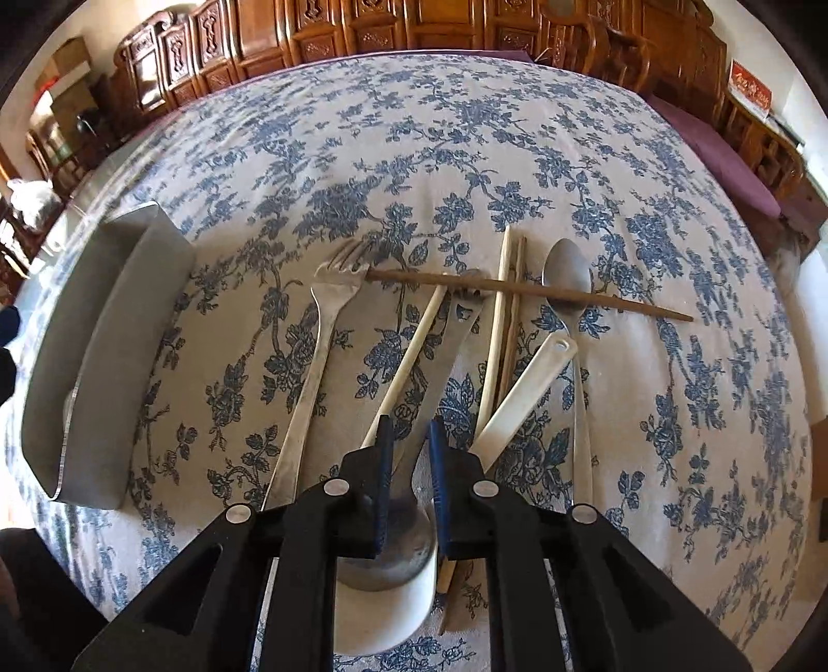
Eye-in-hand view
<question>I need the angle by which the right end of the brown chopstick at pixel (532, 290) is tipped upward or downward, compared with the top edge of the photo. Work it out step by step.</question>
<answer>Ends: right (693, 320); left (366, 274)
Result: downward by 8°</answer>
